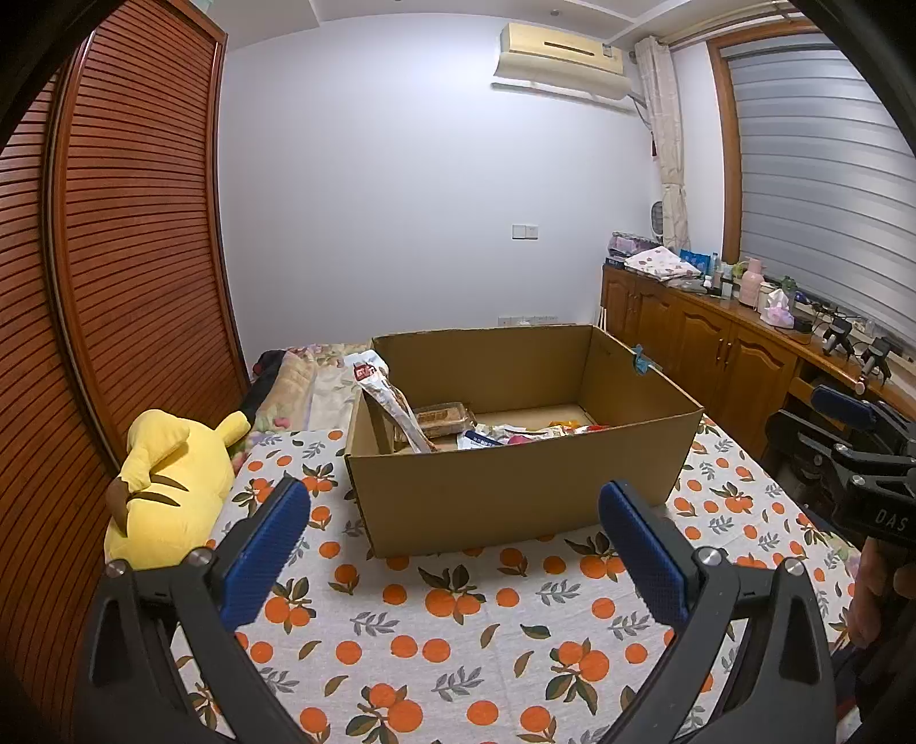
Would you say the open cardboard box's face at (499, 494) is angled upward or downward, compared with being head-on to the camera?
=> down
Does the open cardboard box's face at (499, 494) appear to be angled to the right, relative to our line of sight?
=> yep
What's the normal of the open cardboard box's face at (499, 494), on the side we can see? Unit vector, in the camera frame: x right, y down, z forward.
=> [0.15, 0.46, -0.88]
